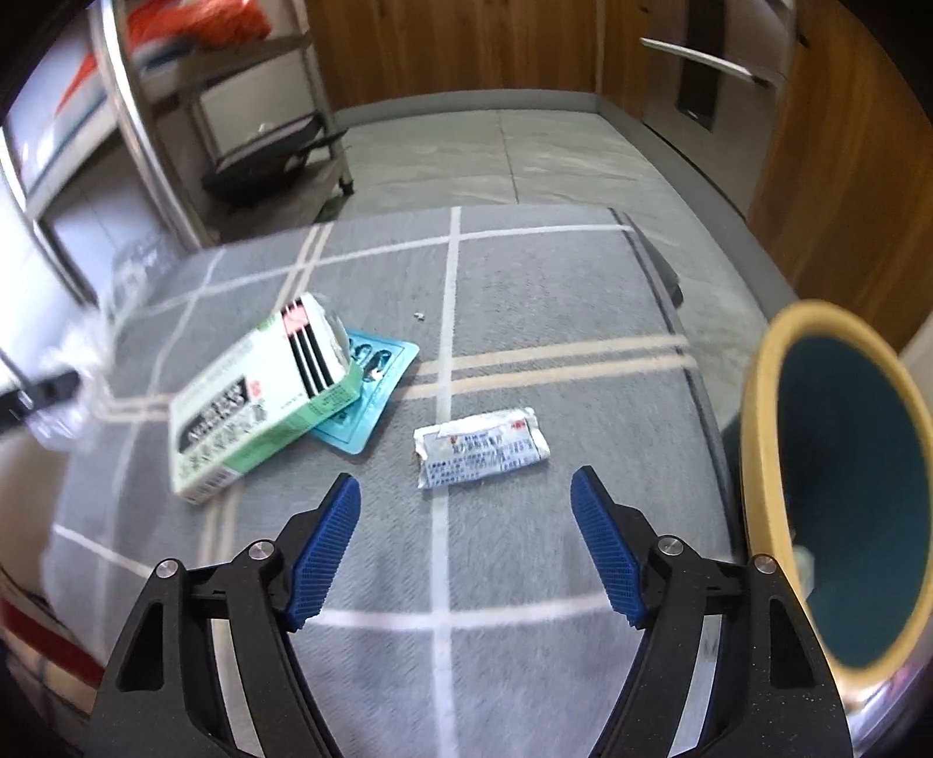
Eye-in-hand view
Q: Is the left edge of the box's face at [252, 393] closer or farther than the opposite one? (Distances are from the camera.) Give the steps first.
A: Normal (right, down, forward): (-0.16, -0.47, -0.87)
Result: Farther
